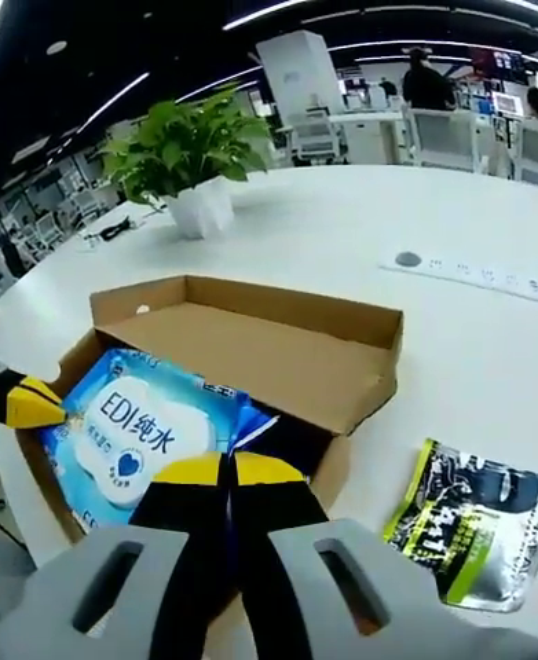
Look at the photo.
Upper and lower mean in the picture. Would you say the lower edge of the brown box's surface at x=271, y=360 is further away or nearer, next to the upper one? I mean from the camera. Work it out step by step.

Normal (right, down, forward): x=0.05, y=-0.95, z=-0.32
Result: nearer

